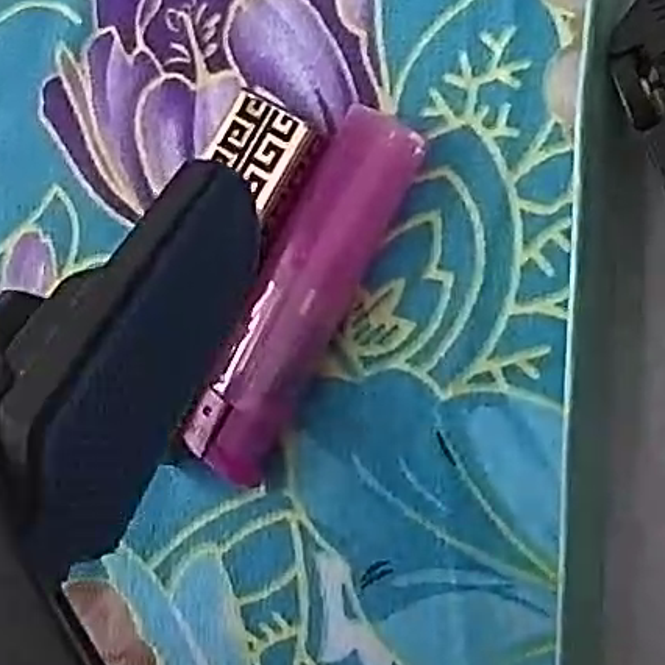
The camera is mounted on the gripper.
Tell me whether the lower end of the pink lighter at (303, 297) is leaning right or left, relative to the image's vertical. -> left
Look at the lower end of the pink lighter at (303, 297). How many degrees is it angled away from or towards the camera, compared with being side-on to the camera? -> 2 degrees away from the camera
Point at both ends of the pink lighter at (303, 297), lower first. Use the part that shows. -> (220, 475) and (391, 118)
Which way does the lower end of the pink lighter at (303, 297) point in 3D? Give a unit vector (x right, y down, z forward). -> [-0.44, 0.90, 0.04]
